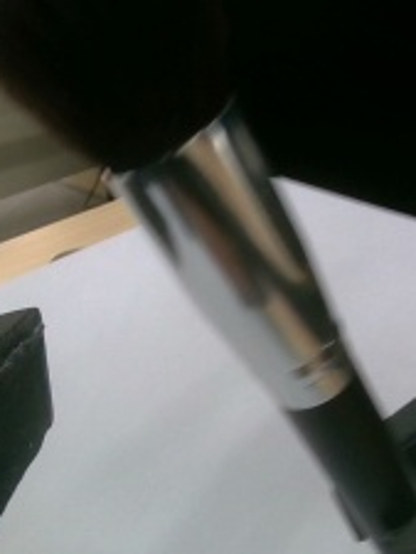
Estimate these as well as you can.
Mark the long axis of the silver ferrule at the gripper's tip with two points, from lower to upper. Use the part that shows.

column 323, row 401 and column 176, row 135

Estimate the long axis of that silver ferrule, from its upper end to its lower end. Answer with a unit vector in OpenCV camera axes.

[0.46, 0.75, 0.47]

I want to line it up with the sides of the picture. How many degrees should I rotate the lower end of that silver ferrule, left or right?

Turn it left by 29 deg.

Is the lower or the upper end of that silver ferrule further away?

The lower end.

